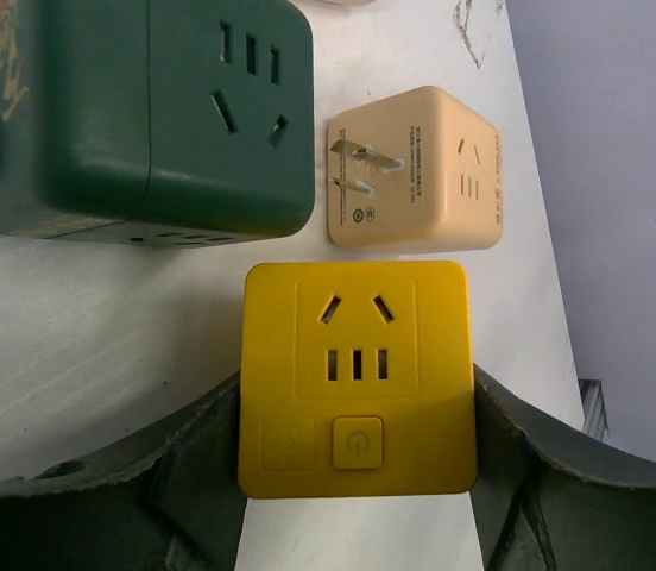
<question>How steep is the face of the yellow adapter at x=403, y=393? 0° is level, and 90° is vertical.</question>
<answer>50 degrees</answer>
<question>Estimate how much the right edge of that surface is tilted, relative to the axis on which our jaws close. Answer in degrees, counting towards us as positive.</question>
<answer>-3</answer>
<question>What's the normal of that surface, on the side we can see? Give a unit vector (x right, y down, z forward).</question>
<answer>(-0.05, -0.19, -0.98)</answer>
